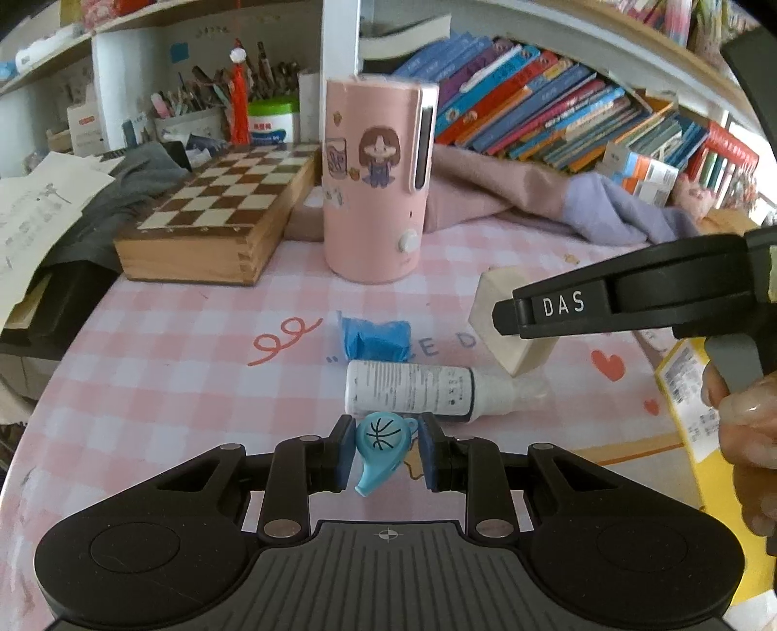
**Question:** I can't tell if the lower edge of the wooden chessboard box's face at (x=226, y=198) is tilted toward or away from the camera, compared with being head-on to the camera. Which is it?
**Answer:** Toward the camera.

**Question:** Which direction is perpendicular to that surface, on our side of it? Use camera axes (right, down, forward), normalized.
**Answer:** x=0.08, y=-0.74, z=-0.66

